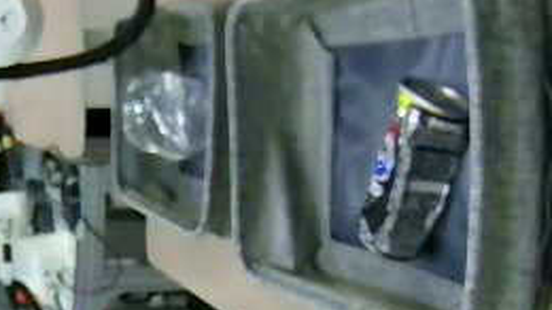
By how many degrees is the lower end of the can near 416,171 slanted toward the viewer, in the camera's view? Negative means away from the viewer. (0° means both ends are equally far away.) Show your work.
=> Ends: lower 383,255; upper 445,85
Axis, upper to lower (right, down, forward): [-0.26, 0.87, 0.43]
Result: -23
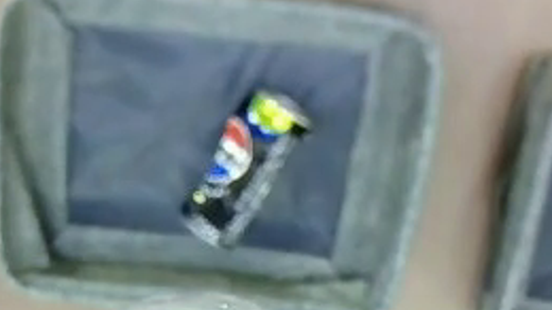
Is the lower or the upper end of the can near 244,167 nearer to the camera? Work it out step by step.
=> Ends: upper 285,96; lower 202,238
Axis, lower to upper (right, down, forward): [0.50, -0.84, -0.22]
Result: upper
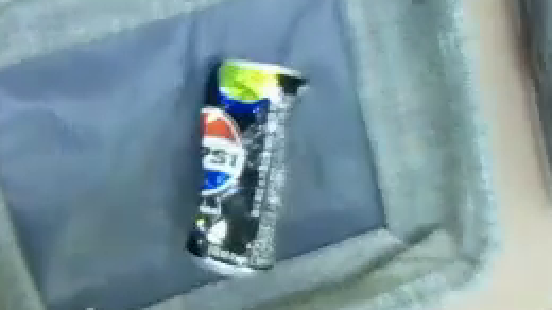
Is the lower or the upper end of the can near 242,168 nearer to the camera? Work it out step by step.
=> Ends: upper 253,61; lower 231,275
Axis, lower to upper (right, down, forward): [0.11, -0.98, -0.16]
Result: upper
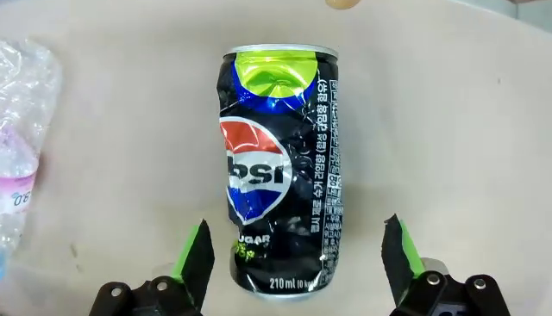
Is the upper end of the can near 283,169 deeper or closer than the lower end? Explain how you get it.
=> Ends: upper 276,43; lower 289,296
Axis, lower to upper (right, down, forward): [-0.06, -0.98, -0.21]
Result: closer
